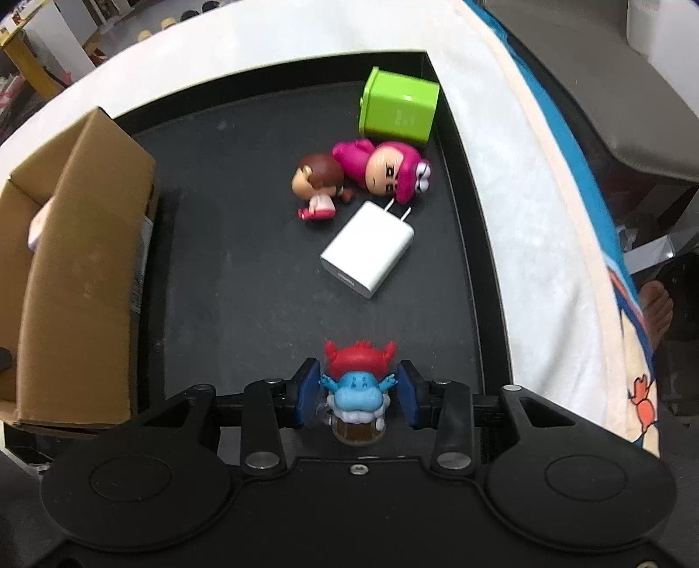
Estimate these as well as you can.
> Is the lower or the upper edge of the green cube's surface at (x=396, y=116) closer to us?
The upper edge
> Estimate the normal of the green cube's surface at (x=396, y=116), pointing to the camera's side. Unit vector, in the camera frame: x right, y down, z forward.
x=-0.22, y=0.65, z=-0.73
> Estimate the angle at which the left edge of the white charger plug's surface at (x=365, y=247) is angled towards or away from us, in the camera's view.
1 degree away from us
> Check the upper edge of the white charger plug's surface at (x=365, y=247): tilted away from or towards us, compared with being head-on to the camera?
Away from us
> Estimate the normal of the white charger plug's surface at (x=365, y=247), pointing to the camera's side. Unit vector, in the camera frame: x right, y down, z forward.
x=-0.06, y=-0.34, z=-0.94
